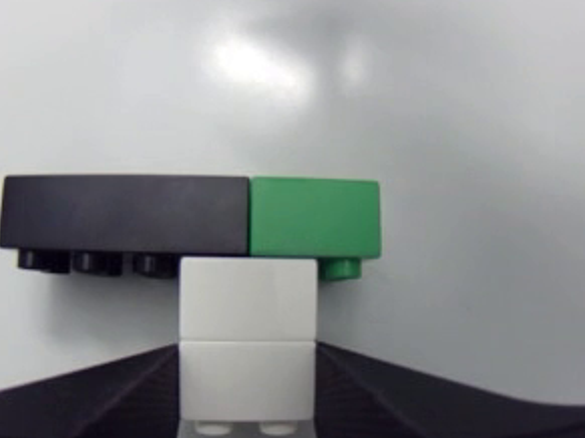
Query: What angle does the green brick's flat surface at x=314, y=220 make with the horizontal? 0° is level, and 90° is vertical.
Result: 4°
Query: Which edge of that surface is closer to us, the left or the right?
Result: The left edge
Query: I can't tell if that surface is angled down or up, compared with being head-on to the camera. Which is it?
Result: Up
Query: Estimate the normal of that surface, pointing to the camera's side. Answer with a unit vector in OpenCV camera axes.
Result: x=0.15, y=-0.18, z=-0.97
